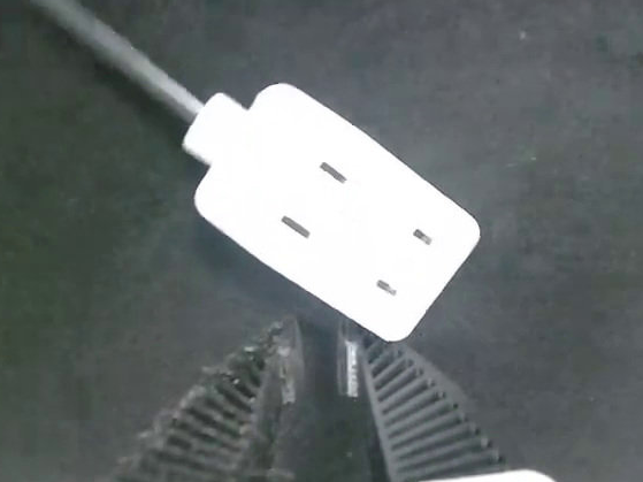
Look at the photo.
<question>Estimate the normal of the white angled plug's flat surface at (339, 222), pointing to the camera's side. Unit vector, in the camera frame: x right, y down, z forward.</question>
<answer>[0.08, 0.13, -0.99]</answer>
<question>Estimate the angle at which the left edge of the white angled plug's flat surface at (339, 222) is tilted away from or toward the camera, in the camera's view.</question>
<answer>toward by 6 deg</answer>
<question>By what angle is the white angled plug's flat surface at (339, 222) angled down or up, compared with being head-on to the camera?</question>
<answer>down by 5 deg</answer>
